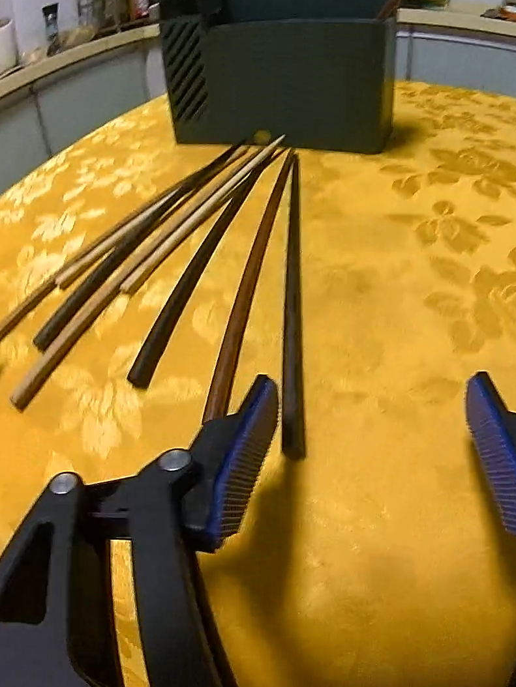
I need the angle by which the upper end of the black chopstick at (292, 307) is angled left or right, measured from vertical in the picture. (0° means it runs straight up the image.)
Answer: 0 deg
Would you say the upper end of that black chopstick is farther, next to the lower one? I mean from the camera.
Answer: yes
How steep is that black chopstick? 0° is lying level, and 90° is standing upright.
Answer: 1 deg
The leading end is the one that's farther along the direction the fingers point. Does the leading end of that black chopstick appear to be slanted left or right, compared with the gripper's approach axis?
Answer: left
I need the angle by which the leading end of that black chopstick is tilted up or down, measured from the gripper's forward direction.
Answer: 26 deg up
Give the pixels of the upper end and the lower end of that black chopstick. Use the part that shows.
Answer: (297, 155) and (295, 459)
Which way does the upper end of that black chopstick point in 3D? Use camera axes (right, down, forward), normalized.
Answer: (0.06, -0.75, 0.66)
